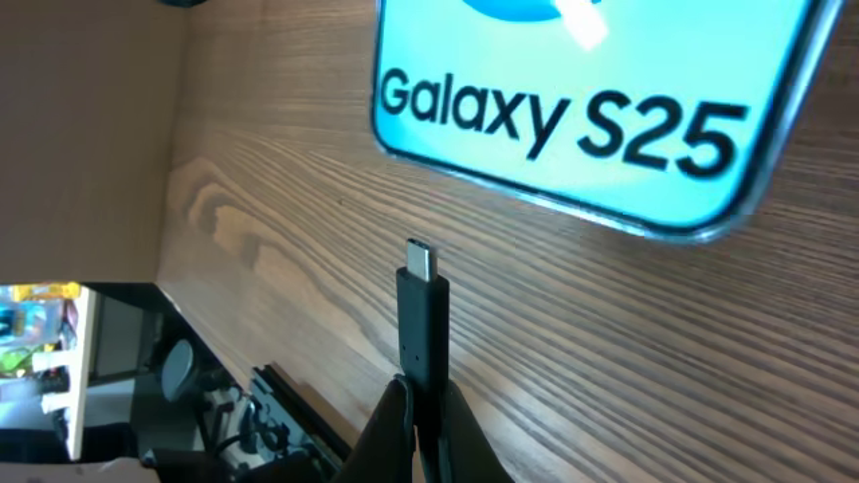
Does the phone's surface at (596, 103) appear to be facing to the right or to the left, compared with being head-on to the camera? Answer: left
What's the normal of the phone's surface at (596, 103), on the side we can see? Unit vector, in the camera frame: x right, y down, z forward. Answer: [-0.69, 0.12, -0.72]
